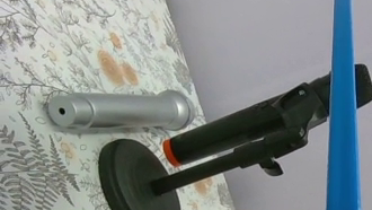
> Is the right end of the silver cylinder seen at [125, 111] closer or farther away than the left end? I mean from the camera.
Farther away.
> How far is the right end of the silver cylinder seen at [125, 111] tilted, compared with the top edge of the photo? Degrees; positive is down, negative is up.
0
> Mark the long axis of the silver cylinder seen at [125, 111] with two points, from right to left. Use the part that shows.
[193, 111] and [48, 111]
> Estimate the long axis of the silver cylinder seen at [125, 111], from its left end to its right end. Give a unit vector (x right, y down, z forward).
(0.43, -0.01, 0.90)
